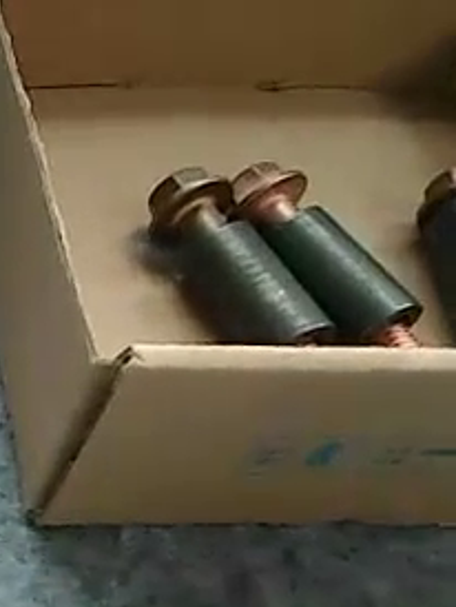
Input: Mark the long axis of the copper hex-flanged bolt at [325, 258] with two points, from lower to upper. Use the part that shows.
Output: [411, 349] and [242, 169]
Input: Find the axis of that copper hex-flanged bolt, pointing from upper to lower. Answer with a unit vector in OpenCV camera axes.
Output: x=0.59, y=0.72, z=-0.37
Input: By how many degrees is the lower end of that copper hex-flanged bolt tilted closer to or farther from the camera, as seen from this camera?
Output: 21° closer
